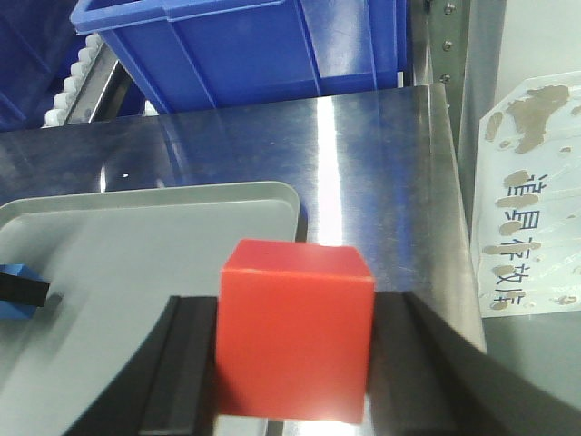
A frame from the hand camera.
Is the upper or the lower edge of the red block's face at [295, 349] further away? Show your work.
Normal (right, down, forward): x=0.03, y=0.18, z=-0.98
Result: lower
